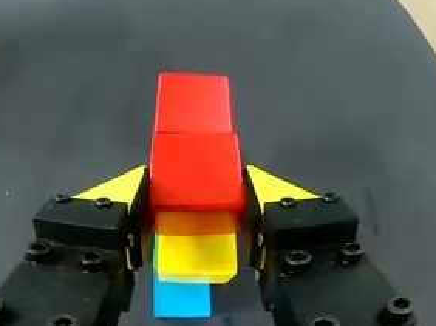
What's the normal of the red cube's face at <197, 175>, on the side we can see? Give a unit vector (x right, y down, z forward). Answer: [0.04, -0.47, -0.88]
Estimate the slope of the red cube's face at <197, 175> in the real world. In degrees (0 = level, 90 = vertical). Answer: 4°
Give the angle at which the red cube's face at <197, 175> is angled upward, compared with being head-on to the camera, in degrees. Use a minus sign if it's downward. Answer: 26
